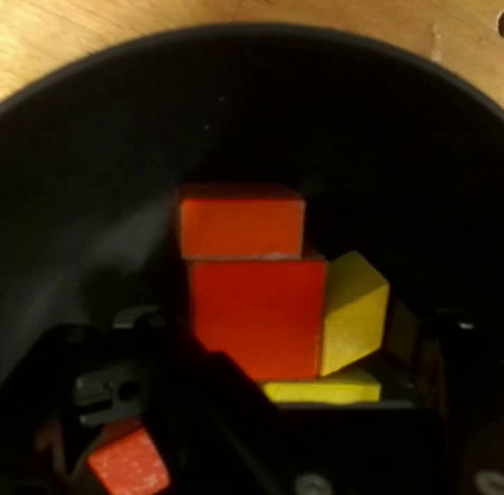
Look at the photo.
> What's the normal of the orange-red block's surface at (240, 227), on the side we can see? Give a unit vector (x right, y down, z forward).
(0.19, 0.29, -0.94)
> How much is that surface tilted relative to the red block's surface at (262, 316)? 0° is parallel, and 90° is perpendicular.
3°
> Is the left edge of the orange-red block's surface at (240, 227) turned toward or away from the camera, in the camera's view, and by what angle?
10° toward
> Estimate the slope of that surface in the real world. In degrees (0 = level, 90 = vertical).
3°
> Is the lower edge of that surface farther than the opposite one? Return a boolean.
True
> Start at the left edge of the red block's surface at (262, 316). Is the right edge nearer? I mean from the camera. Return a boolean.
False
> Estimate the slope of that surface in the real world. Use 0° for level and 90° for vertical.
2°
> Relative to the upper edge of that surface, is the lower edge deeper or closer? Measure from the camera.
Deeper
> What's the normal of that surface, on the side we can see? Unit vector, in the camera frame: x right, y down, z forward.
(0.22, 0.24, -0.95)
